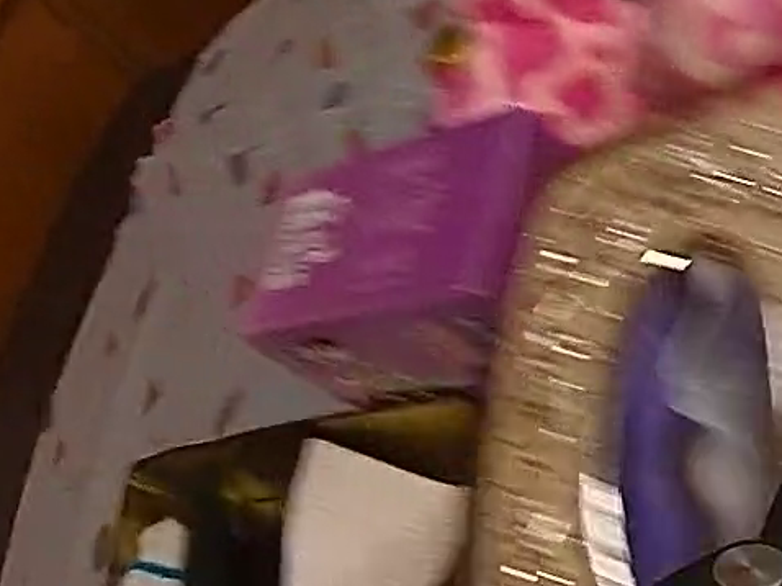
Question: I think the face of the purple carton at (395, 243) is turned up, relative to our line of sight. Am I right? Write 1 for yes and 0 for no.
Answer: 1

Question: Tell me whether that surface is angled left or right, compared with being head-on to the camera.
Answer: Left

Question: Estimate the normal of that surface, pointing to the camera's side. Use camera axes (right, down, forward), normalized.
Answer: x=-0.72, y=-0.42, z=-0.55

